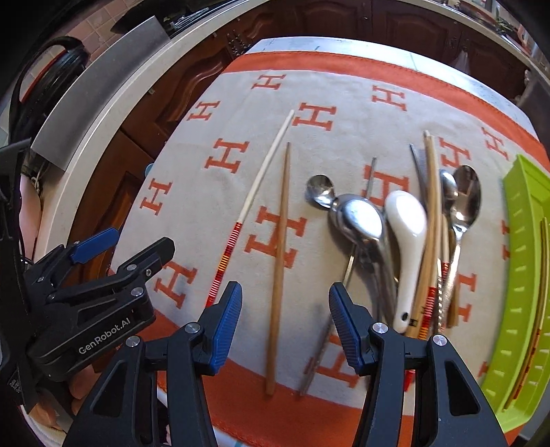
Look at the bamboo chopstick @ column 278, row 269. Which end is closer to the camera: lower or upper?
Lower.
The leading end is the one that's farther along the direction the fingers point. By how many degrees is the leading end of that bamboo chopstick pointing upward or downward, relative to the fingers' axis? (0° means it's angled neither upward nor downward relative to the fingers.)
60° up.
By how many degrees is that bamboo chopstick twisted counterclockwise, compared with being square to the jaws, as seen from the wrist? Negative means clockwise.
-5
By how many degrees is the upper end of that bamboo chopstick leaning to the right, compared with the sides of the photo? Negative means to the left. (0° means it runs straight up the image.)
4
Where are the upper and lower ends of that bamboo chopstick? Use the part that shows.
column 289, row 142 and column 269, row 395
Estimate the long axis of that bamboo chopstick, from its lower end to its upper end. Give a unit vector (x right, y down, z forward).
[0.09, -0.94, 0.32]
